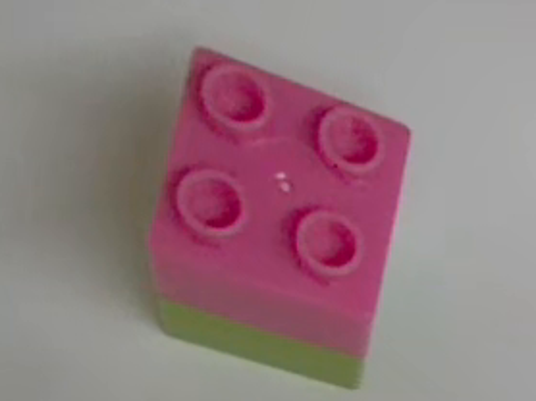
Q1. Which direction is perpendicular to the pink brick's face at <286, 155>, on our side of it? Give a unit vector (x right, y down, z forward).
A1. x=-0.04, y=-0.35, z=-0.94

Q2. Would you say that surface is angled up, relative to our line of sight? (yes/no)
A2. Yes

